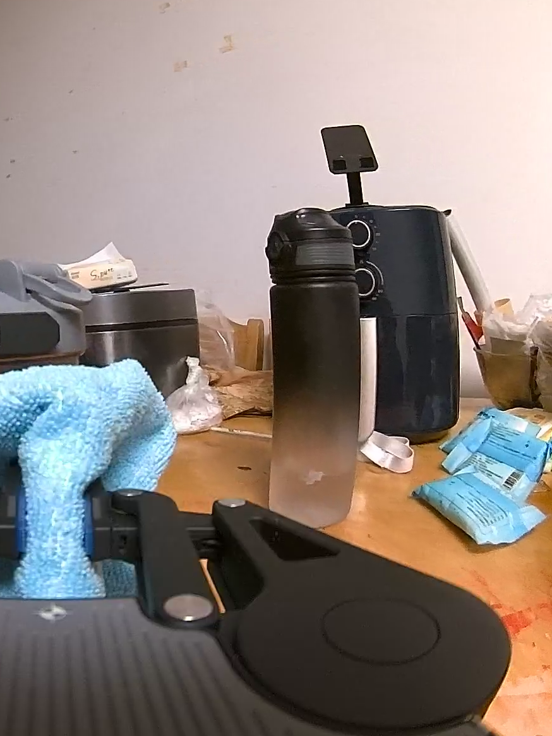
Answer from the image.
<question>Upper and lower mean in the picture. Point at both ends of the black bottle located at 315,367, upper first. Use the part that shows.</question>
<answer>303,208 and 306,526</answer>
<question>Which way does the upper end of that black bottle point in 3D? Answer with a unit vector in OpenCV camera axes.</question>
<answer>[-0.02, -0.99, -0.14]</answer>
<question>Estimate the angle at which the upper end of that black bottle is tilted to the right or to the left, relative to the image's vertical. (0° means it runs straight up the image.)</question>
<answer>1 degree left</answer>
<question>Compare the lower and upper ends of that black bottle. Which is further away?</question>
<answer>Lower</answer>
